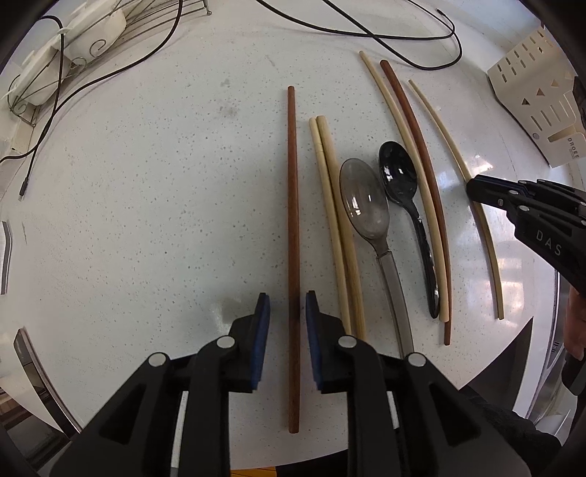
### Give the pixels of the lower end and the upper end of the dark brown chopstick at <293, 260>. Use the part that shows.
<294, 433> and <291, 86>

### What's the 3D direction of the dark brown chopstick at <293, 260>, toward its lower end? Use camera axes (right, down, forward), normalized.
x=0.01, y=1.00, z=-0.08

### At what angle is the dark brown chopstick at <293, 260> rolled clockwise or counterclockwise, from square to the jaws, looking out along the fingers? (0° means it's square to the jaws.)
1 deg counterclockwise

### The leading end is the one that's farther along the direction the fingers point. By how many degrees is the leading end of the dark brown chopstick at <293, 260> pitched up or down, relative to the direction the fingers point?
72 deg up

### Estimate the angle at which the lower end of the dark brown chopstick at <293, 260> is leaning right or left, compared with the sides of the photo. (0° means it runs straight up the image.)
1 deg right

